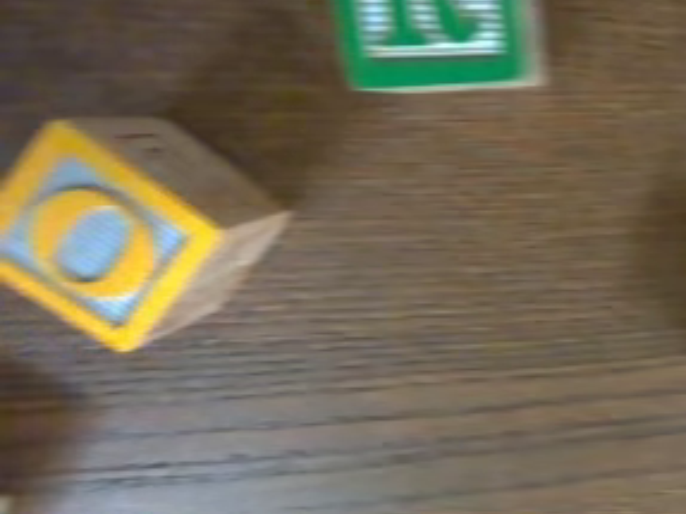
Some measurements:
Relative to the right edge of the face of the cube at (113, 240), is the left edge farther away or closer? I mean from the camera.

Farther away.

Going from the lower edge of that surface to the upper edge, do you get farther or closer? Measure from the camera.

Closer.

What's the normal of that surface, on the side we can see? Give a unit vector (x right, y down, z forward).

(-0.33, 0.18, -0.93)

